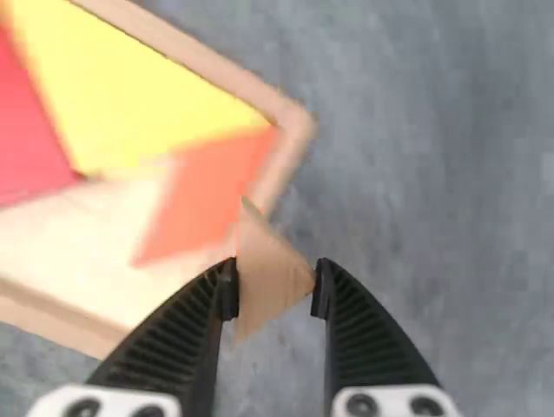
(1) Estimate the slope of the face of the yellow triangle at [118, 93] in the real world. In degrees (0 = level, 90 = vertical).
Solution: 2°
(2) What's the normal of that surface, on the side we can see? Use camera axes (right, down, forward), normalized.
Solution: [0.11, 0.18, -0.98]
